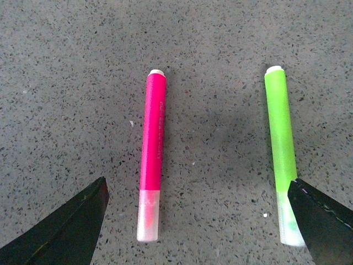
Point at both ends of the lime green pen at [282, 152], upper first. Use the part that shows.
[276, 65] and [287, 244]
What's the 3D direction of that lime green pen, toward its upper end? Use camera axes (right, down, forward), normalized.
x=0.03, y=-0.98, z=0.22
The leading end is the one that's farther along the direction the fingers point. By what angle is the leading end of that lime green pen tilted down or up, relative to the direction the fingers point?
48° up
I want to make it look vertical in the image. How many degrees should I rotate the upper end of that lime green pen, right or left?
turn it 4° right
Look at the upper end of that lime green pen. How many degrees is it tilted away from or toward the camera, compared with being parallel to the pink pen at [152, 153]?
1° toward
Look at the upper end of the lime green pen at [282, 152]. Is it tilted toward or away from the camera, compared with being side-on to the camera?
away
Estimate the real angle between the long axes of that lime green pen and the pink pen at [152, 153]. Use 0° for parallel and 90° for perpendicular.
1°
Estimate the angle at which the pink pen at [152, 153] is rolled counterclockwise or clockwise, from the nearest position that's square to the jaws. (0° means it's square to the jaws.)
2° clockwise
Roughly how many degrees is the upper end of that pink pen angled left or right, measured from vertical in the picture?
4° right
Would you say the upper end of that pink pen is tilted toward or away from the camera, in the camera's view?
away
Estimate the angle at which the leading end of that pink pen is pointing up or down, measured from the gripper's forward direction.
48° up
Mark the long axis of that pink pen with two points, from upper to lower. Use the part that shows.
[158, 69] and [146, 241]
